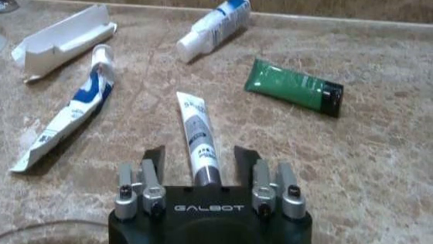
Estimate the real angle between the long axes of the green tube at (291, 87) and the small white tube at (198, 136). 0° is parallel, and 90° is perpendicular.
42°.
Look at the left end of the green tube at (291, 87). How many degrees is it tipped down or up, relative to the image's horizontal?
18° up.
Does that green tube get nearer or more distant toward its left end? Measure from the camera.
More distant.
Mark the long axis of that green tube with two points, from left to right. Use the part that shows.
(246, 73) and (341, 103)
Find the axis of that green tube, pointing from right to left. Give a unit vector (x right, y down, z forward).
(-0.82, -0.29, 0.48)
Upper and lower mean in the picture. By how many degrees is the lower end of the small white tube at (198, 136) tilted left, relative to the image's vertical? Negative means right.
-13
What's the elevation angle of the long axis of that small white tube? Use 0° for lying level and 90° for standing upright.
61°.
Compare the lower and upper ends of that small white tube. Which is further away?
The upper end.
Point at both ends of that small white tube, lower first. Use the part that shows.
(210, 188) and (187, 87)
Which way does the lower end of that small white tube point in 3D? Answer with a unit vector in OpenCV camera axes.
(0.24, 0.56, -0.79)
